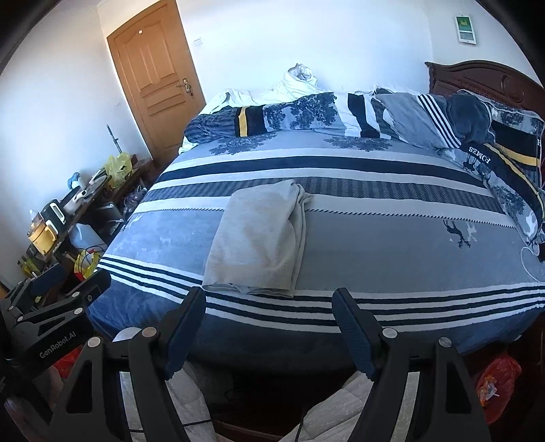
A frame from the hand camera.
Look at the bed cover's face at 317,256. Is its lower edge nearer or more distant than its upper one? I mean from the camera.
nearer
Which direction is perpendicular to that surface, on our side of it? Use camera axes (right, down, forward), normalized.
x=-0.16, y=-0.72, z=-0.68
